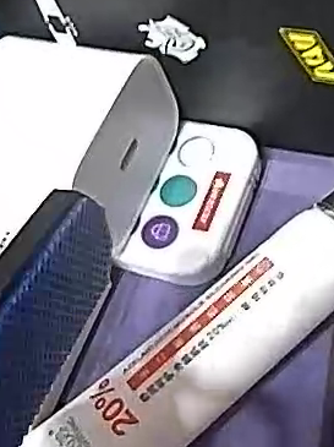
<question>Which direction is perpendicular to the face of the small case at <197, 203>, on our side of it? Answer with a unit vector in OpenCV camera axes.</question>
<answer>(-0.30, -0.49, -0.82)</answer>
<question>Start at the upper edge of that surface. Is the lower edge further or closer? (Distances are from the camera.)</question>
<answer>Closer</answer>
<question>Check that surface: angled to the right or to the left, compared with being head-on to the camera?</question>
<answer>Left</answer>
